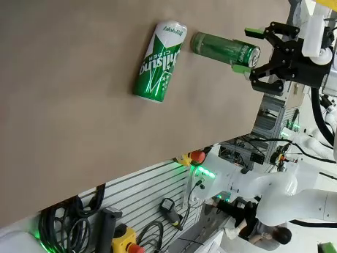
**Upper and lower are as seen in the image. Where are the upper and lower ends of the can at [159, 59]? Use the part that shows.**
[175, 21] and [146, 98]

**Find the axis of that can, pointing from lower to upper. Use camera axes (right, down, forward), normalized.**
x=0.30, y=-0.94, z=-0.18

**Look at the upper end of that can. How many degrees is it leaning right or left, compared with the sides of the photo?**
20° right

